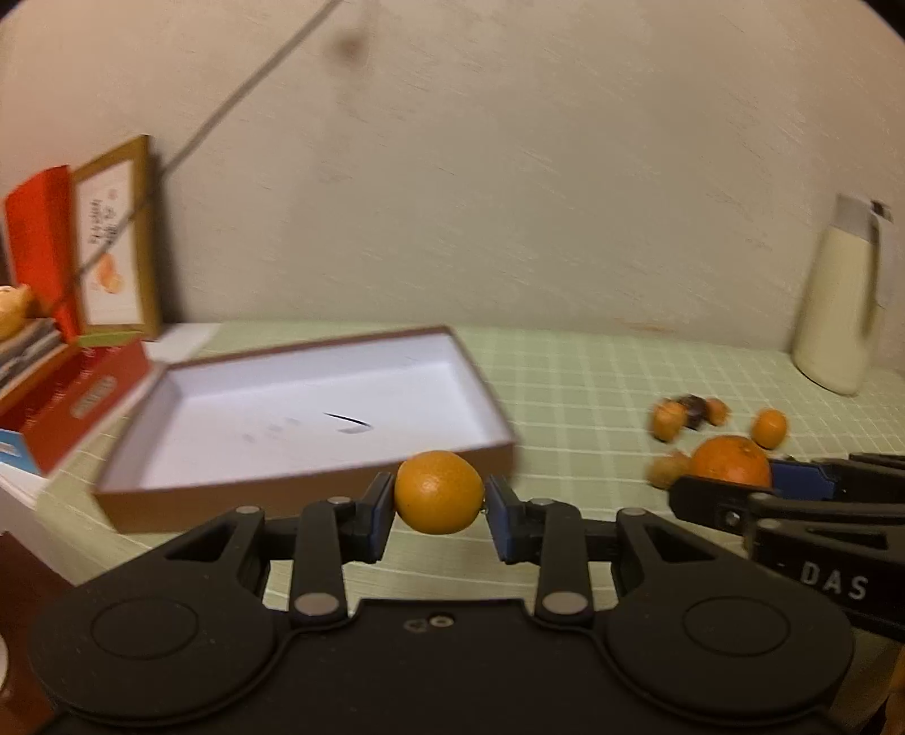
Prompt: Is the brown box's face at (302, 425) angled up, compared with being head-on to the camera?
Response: Yep

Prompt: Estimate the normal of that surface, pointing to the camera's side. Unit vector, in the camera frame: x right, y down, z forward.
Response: (-0.01, -0.87, -0.49)

